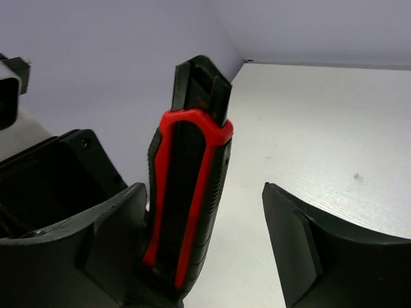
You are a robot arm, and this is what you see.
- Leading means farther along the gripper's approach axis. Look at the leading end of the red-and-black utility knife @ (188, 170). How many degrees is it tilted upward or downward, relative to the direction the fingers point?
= up by 61 deg
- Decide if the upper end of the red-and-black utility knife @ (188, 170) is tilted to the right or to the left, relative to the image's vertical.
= right
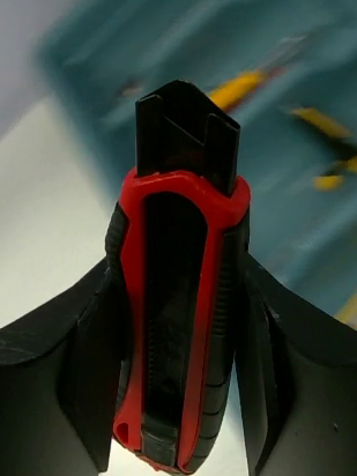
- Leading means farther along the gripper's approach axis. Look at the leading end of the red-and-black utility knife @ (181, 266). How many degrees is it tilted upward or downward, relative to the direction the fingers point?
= up by 61 deg
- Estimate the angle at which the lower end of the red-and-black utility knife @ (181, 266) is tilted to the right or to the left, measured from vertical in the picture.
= left by 3 deg
